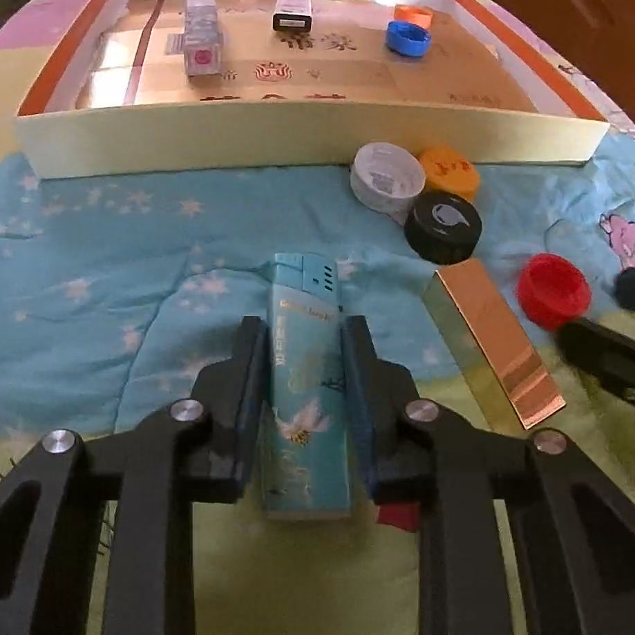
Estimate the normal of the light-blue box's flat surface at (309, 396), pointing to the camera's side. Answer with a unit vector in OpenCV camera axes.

x=0.21, y=-0.42, z=-0.88

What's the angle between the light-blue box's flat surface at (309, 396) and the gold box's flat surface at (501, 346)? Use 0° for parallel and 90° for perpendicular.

9°

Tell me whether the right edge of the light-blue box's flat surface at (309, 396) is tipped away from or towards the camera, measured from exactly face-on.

away

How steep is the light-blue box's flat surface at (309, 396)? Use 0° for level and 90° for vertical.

4°

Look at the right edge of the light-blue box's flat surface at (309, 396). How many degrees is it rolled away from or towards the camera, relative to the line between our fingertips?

away by 10°

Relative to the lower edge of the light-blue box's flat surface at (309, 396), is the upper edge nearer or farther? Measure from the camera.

farther

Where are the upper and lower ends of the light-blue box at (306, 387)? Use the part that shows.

(303, 252) and (309, 520)

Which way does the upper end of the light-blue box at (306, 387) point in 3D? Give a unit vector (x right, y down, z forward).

x=-0.03, y=-0.91, z=0.42

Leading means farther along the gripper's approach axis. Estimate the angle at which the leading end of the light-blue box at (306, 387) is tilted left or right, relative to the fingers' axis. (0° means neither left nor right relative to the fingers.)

left by 1°

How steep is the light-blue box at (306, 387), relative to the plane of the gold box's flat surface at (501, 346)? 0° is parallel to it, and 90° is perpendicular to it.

2°

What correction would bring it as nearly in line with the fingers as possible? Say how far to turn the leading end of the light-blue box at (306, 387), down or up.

turn it down by 37°

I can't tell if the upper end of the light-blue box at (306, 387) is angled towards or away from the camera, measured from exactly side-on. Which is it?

away

